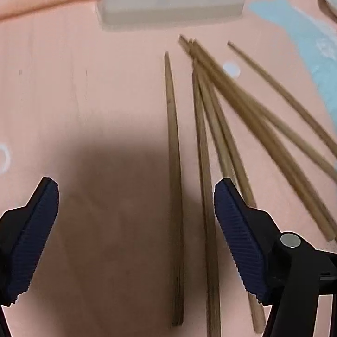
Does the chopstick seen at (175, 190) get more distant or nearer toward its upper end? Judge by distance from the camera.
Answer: More distant.
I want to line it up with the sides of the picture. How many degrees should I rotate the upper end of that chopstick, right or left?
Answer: Turn it 2° right.
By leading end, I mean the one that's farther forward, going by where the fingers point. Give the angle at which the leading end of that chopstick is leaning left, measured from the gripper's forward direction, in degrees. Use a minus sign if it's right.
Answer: -2
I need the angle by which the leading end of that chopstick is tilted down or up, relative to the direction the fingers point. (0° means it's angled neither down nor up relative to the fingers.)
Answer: 33° up.
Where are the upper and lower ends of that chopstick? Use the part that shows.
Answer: (167, 53) and (178, 326)
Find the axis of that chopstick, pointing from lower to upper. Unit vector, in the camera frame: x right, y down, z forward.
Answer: x=-0.03, y=-0.87, z=0.49
